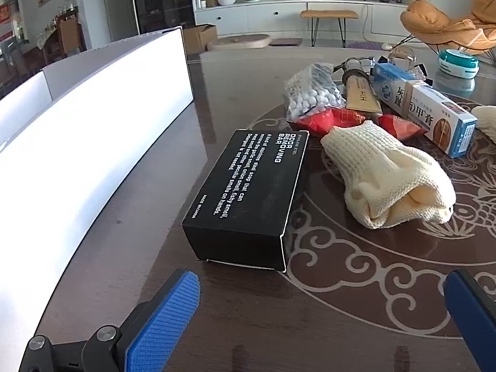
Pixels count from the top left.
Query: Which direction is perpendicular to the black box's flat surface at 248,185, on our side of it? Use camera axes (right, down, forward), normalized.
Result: [-0.15, -0.76, -0.64]
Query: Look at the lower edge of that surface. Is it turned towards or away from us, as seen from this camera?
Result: Towards.
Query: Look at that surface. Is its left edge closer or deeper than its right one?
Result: Deeper.
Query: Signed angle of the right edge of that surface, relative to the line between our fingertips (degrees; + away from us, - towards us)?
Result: -1
